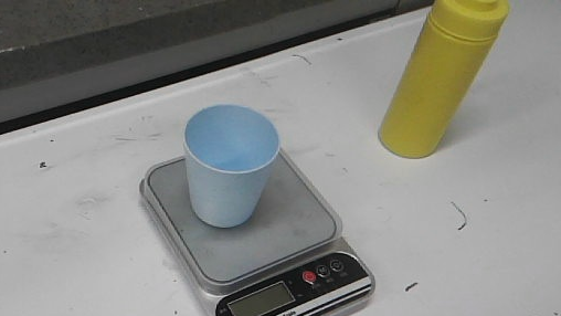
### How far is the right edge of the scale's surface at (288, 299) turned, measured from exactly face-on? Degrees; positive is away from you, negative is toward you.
15

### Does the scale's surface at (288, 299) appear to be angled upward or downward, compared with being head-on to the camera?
upward

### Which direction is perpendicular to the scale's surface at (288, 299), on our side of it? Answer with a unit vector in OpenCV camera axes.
[0.22, -0.62, -0.75]

